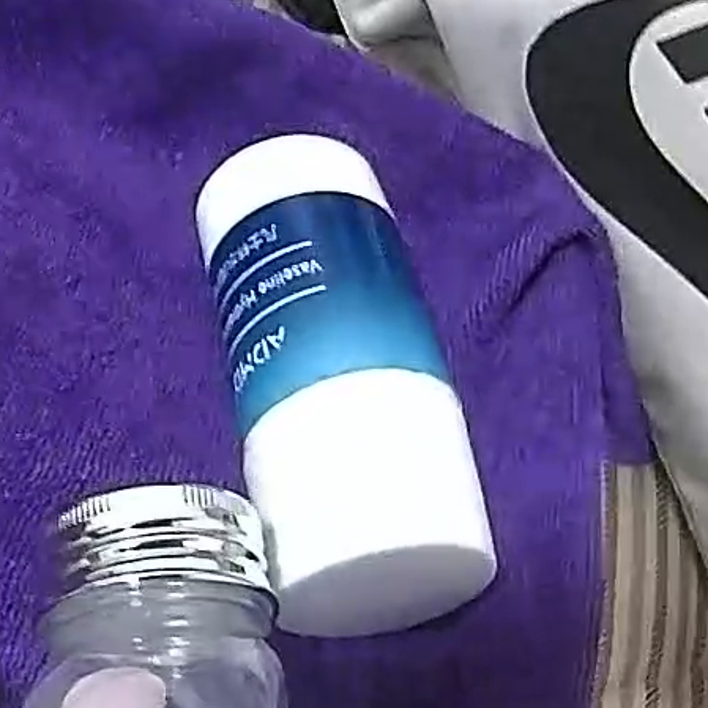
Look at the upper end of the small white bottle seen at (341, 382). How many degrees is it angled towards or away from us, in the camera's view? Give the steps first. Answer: Ends: upper (258, 143); lower (399, 629)
Axis, lower to upper (right, down, forward): x=-0.26, y=-0.82, z=0.51
Result: Away by 32°
